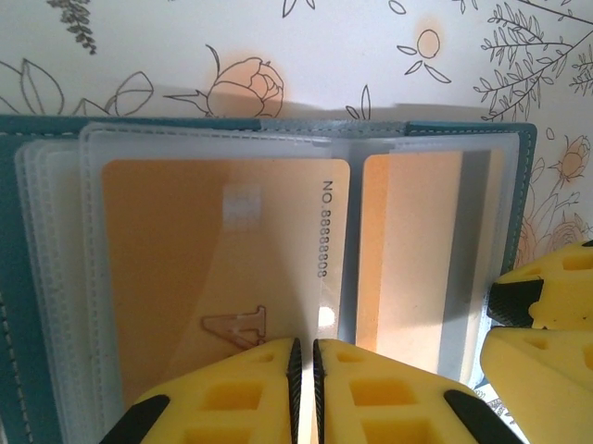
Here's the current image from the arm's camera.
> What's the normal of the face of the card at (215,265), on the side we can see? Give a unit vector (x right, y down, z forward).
x=0.38, y=0.23, z=-0.89
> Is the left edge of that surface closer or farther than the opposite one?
Closer
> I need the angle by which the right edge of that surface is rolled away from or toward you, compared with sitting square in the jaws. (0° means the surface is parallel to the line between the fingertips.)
Away by 24 deg
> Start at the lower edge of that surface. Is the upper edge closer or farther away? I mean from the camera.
Closer
